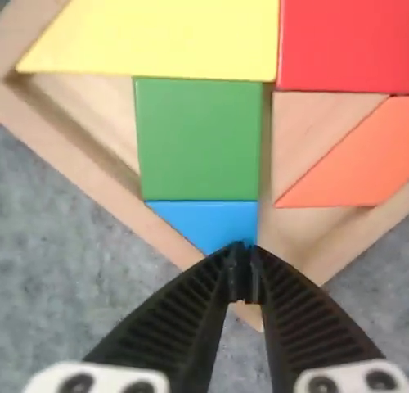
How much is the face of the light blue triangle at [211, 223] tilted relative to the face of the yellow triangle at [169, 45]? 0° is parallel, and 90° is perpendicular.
2 degrees.

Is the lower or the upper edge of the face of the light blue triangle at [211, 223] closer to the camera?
The upper edge.

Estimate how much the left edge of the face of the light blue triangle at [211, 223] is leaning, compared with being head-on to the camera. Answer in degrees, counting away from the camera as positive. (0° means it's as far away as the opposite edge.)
3

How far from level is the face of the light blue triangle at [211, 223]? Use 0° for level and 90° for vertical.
4 degrees.

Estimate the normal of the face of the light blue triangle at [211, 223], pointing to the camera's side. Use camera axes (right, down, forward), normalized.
(-0.06, 0.38, -0.92)

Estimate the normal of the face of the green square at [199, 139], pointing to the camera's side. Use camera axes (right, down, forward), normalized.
(-0.08, 0.36, -0.93)

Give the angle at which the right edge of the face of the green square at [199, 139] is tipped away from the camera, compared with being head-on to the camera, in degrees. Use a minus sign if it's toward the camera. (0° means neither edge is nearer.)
-6

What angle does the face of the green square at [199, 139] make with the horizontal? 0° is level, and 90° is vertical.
3 degrees.

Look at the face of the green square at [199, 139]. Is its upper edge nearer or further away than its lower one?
Nearer.

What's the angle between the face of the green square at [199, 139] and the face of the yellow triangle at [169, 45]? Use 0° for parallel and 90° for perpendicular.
0 degrees.

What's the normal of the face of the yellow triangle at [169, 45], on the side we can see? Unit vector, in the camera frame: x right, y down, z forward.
(-0.08, 0.36, -0.93)

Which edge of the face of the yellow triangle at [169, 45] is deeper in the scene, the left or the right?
The left edge.

